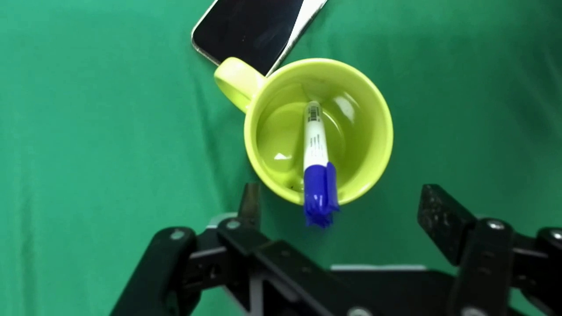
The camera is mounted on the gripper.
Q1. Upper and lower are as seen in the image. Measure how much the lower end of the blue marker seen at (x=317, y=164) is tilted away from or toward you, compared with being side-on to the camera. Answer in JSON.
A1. {"direction": "toward", "degrees": 58}

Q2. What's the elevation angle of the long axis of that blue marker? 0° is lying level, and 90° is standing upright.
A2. 53°

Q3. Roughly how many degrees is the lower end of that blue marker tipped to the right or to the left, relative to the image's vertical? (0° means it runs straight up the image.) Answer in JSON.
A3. {"direction": "right", "degrees": 5}

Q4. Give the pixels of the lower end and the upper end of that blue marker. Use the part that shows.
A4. (x=322, y=227) and (x=312, y=101)

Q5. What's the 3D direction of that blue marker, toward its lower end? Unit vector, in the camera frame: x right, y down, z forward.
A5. (-0.05, 0.55, -0.83)

